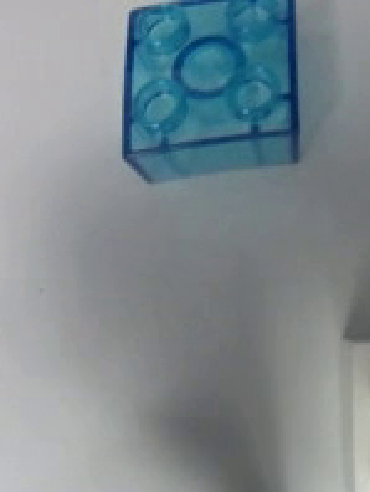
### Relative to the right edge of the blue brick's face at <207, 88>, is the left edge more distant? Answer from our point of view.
Yes.

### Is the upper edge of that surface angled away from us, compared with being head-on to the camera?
Yes.

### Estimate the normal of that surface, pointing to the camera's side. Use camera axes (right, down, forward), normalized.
(-0.21, -0.09, -0.97)

